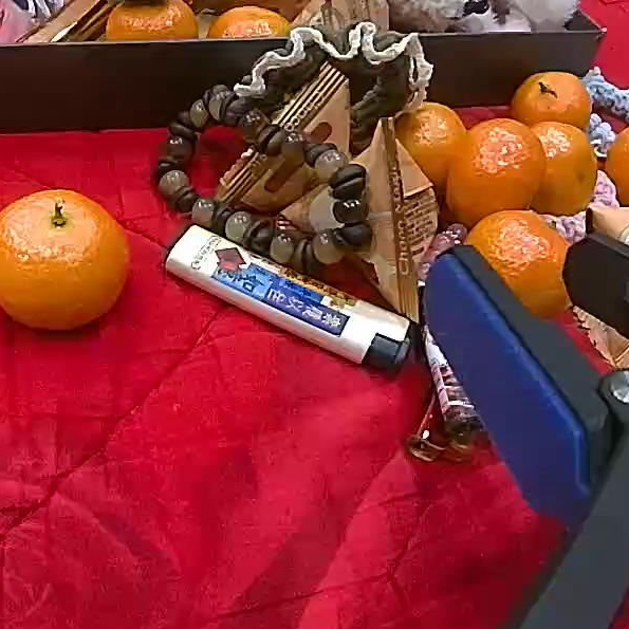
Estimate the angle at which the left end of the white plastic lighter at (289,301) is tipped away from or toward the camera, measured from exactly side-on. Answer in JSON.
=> {"direction": "away", "degrees": 7}
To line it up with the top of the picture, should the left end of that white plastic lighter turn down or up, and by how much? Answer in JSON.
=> {"turn": "down", "degrees": 25}
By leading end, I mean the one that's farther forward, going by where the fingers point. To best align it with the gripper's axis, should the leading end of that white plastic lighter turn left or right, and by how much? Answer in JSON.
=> {"turn": "right", "degrees": 58}
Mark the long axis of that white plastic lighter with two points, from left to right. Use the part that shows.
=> (171,244) and (408,352)
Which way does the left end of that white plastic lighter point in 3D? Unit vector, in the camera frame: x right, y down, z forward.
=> x=-0.90, y=-0.43, z=0.07
